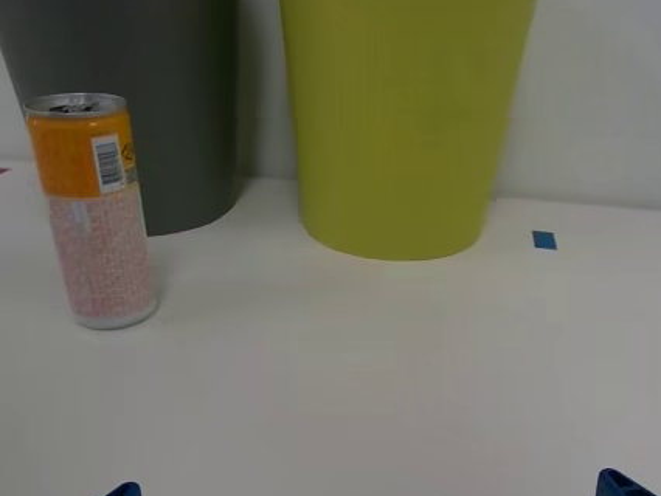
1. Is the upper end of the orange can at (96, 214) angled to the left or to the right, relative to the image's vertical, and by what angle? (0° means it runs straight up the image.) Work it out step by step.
Ends: upper (76, 93); lower (114, 328)
Result: To the left by 9°
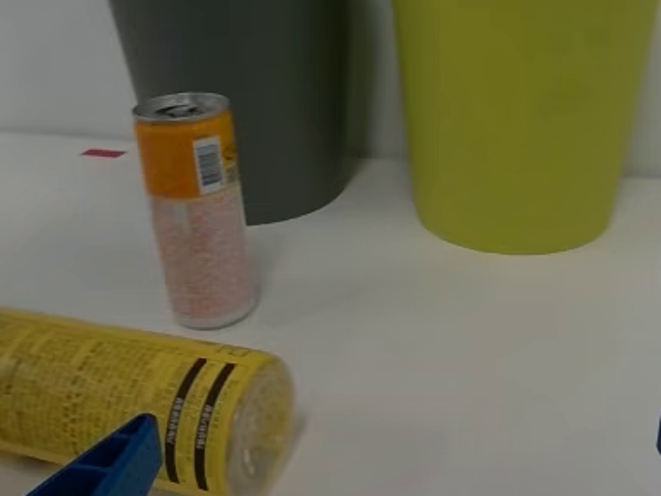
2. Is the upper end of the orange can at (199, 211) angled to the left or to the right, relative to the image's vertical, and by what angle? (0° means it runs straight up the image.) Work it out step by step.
Ends: upper (179, 93); lower (220, 326)
Result: To the left by 10°
